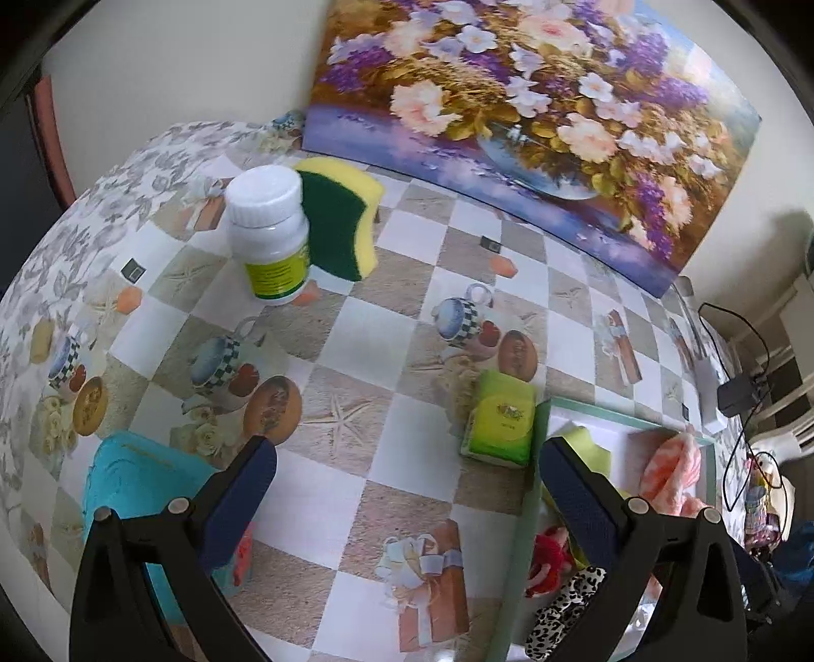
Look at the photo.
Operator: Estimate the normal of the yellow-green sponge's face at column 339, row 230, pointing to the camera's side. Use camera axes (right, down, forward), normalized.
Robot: x=-0.36, y=0.78, z=-0.52
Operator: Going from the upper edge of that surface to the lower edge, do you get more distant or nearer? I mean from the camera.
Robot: more distant
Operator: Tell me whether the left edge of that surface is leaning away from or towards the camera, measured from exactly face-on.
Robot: away
